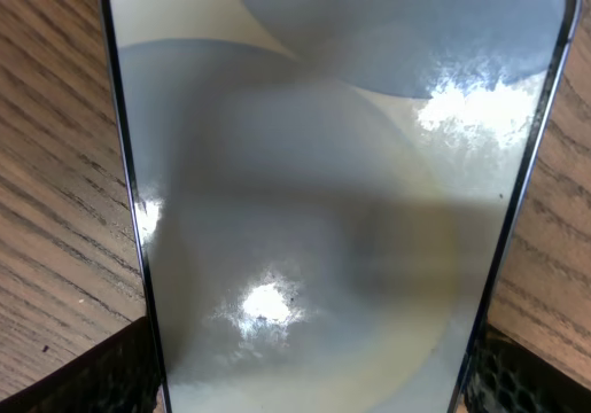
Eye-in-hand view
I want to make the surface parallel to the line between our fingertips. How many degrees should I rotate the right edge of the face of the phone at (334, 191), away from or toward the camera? turn it away from the camera by 1 degree
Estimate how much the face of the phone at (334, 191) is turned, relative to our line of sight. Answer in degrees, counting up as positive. -19
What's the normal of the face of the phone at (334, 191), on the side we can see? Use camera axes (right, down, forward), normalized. [-0.08, 0.36, -0.93]
